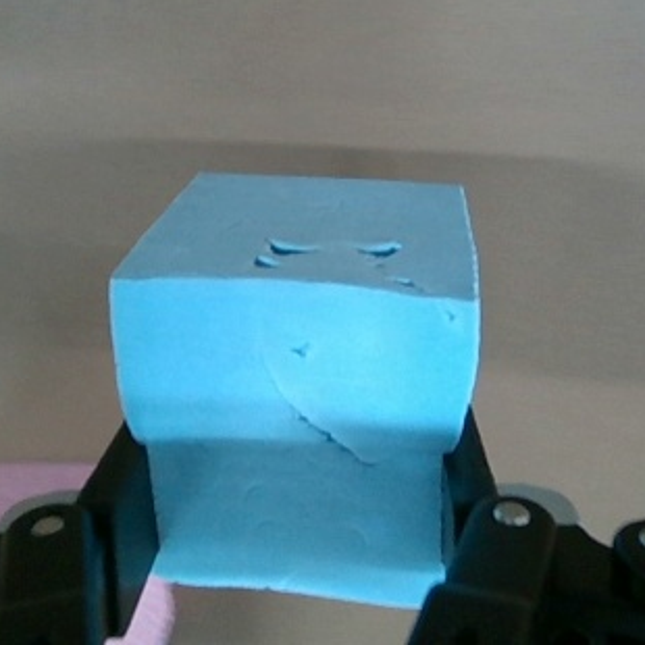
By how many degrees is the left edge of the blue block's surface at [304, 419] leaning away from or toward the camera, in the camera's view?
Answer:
7 degrees away
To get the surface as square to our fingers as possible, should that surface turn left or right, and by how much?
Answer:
turn it 3 degrees right
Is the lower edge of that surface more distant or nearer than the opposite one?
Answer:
more distant
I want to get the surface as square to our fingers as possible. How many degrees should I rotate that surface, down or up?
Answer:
turn it 6 degrees up
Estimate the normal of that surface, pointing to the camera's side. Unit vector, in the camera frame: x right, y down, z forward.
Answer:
[-0.08, 0.42, -0.90]
